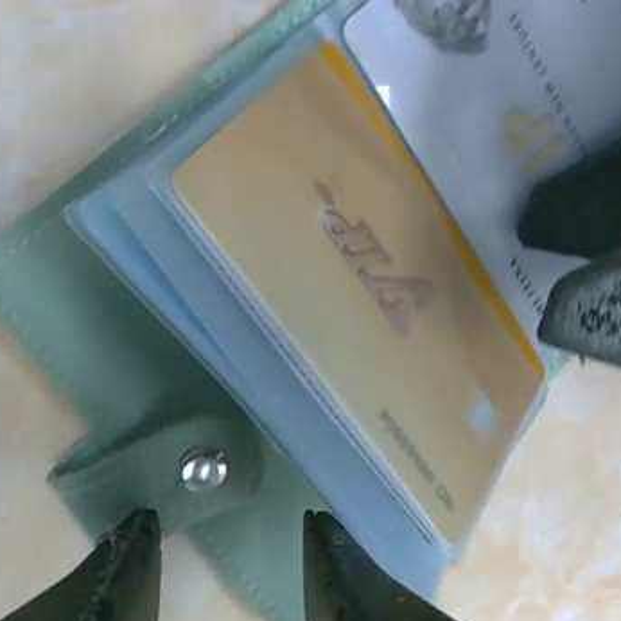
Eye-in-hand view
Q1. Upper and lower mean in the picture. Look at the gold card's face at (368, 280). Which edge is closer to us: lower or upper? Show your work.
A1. Normal (right, down, forward): x=0.68, y=-0.23, z=-0.69
Result: Lower

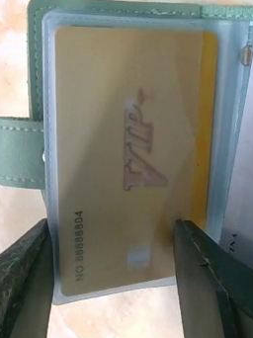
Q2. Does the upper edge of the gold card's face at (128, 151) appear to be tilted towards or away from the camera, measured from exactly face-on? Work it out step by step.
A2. Normal (right, down, forward): x=0.39, y=0.22, z=-0.90
Result: Towards

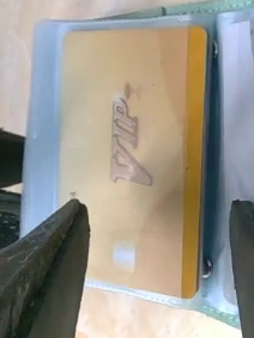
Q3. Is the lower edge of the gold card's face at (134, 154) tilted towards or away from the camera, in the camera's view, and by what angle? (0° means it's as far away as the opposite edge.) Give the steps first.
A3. Normal (right, down, forward): x=-0.58, y=0.07, z=-0.81
Result: Away by 3 deg

